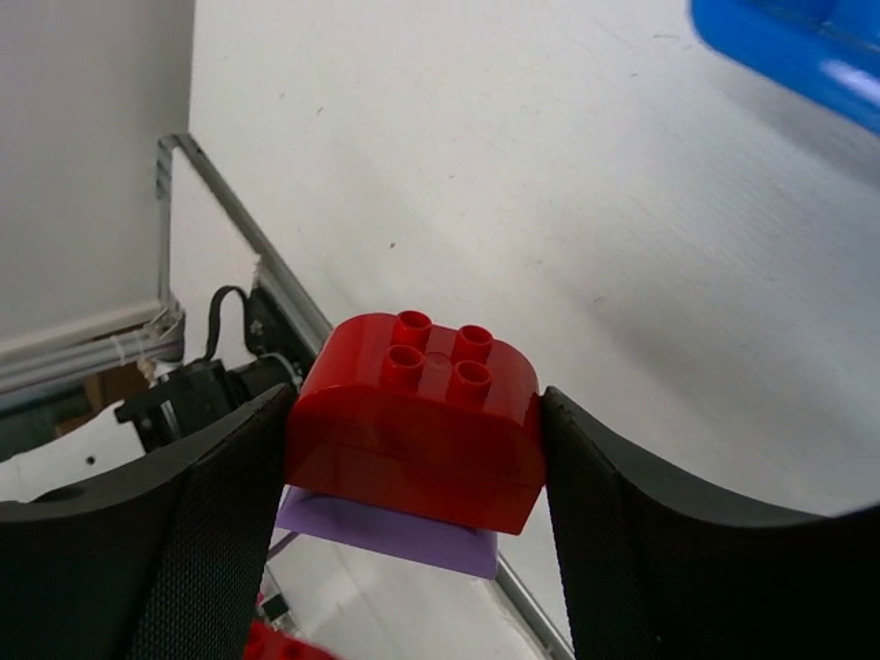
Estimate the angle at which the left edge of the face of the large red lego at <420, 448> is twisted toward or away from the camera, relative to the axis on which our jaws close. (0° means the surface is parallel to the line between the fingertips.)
Away from the camera by 4°

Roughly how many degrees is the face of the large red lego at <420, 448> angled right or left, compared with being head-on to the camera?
Left by 8°

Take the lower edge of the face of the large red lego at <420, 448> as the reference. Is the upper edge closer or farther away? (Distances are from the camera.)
Closer

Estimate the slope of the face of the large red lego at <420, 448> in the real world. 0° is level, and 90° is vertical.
41°

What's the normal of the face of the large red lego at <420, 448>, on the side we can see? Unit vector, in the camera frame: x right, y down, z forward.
[-0.08, 0.48, -0.88]

